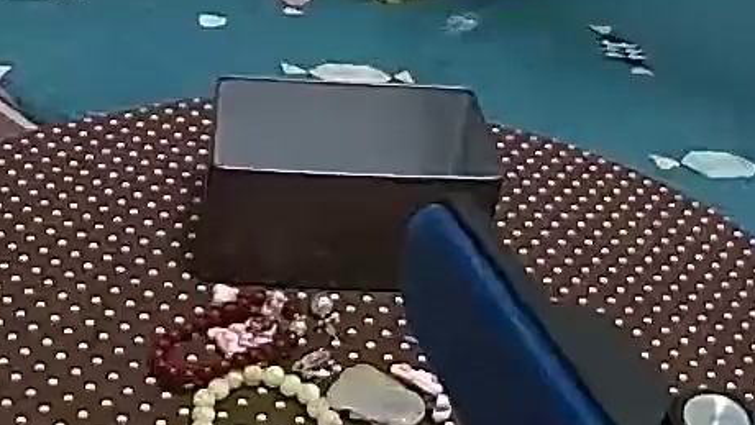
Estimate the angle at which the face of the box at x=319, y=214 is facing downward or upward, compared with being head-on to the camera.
downward by 34 degrees
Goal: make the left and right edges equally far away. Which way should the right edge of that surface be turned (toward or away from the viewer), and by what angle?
turn it toward the viewer by 3 degrees
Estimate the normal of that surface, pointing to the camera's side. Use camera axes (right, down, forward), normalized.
[0.10, 0.56, -0.82]
